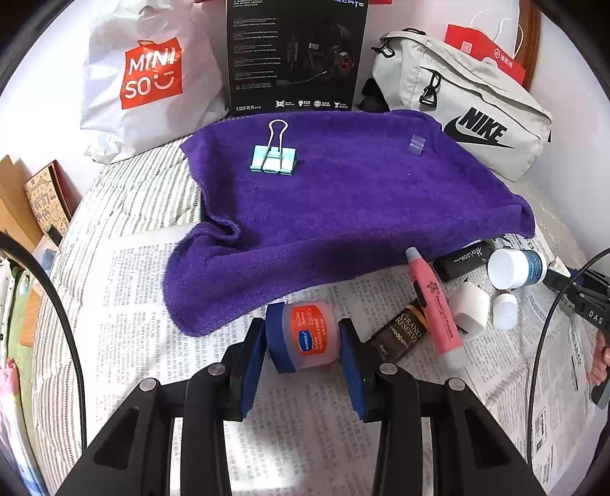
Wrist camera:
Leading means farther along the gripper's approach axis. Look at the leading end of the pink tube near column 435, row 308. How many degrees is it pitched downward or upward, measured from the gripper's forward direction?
40° up.

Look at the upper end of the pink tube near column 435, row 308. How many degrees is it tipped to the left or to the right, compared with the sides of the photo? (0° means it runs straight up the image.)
21° left.

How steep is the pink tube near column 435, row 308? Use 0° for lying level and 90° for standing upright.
1°.

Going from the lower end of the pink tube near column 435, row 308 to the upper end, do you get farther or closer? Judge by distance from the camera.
Farther.

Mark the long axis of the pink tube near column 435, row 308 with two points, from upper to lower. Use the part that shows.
column 409, row 248 and column 456, row 370

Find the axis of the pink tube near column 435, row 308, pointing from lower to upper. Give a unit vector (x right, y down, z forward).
[-0.15, -0.77, 0.62]

